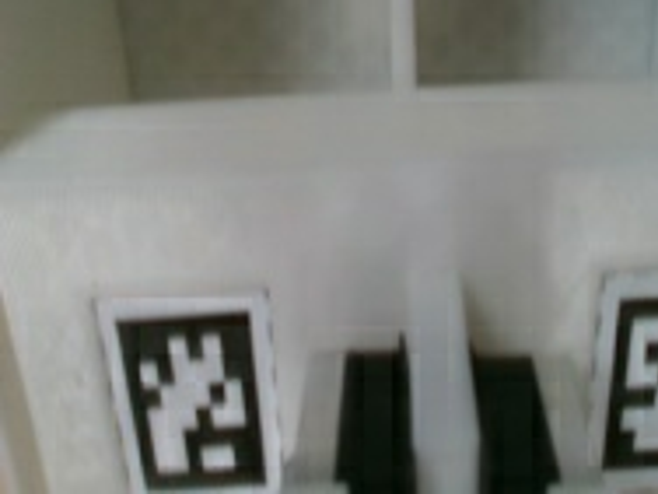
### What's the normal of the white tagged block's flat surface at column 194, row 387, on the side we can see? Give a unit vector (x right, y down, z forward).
x=-0.10, y=0.54, z=-0.84

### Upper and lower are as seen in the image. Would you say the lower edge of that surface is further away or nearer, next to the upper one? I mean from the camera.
further away

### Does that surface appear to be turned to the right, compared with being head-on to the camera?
no

